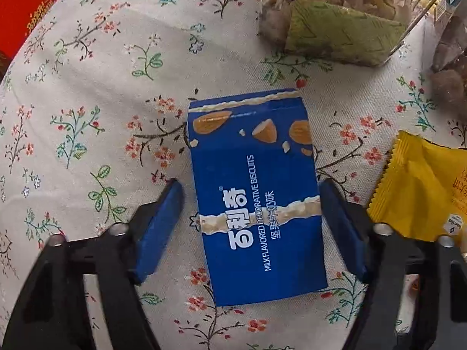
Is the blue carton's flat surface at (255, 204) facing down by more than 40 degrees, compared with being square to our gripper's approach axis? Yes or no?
no
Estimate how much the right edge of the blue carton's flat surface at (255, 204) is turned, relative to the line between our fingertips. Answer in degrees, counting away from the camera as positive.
-1
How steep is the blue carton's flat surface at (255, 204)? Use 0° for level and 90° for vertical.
5 degrees
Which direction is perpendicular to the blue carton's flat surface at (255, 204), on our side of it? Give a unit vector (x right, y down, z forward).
[-0.09, 0.03, -1.00]
